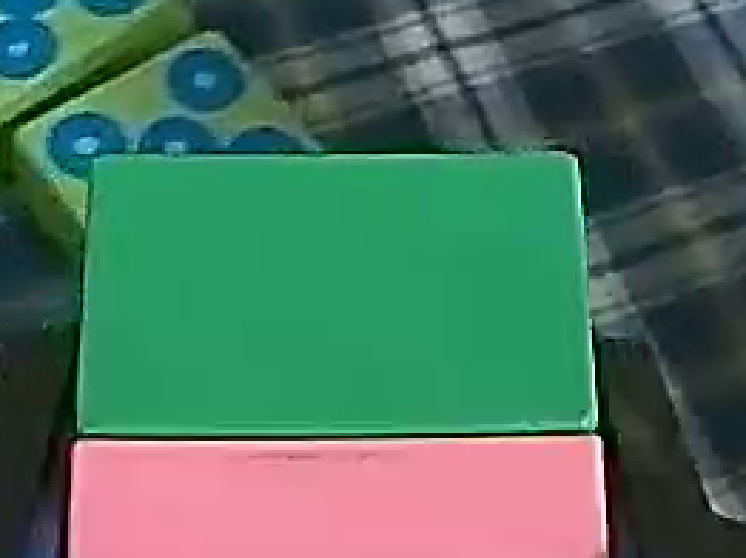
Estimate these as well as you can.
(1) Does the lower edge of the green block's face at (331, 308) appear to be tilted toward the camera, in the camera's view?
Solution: Yes.
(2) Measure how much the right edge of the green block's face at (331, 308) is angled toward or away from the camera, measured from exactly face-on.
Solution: Away from the camera by 1°.
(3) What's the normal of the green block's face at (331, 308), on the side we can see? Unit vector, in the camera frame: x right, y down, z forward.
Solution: (0.04, -0.43, -0.90)
